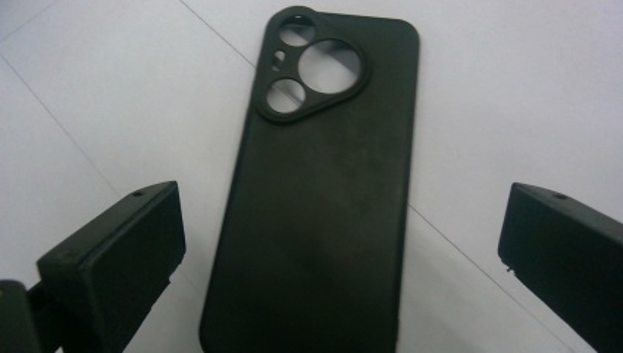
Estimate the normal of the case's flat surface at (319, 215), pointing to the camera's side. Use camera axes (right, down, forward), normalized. x=-0.05, y=-0.23, z=-0.97
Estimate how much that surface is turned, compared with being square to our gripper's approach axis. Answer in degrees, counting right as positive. -4
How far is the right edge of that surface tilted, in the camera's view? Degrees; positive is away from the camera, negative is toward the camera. -2
